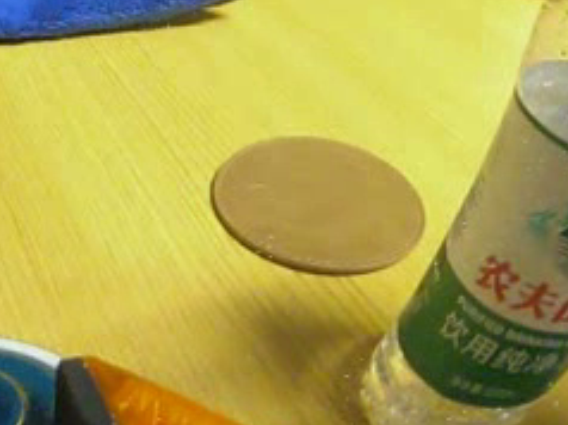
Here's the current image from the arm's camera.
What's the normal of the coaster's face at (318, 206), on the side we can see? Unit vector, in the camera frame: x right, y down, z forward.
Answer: [0.24, -0.73, -0.64]
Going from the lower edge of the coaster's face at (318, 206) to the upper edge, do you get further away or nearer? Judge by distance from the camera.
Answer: Further away.
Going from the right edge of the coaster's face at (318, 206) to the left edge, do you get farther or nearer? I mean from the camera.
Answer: Nearer.
